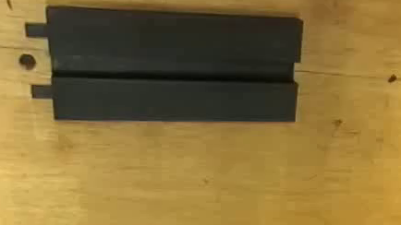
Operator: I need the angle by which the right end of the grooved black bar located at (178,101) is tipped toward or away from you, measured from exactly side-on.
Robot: 7° away from me
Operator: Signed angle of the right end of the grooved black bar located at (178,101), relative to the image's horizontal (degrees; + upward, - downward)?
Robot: -1
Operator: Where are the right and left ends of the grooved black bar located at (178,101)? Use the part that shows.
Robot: (296,103) and (53,98)
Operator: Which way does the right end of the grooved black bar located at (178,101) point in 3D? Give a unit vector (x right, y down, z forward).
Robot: (0.99, 0.00, 0.15)
